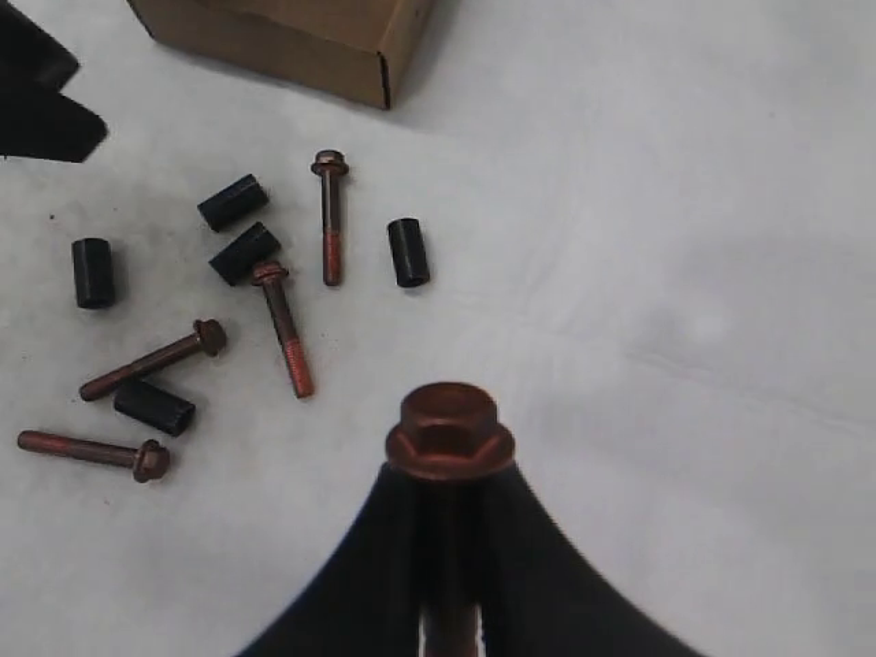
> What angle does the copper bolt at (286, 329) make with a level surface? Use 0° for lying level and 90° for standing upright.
0°.
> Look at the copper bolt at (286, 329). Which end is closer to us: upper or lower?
Lower.
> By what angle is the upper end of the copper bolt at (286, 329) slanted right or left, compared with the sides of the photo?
17° left.
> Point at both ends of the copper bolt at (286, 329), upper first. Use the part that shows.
(265, 262) and (307, 397)
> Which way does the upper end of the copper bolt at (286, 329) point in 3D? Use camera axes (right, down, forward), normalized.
x=-0.34, y=-0.92, z=0.20
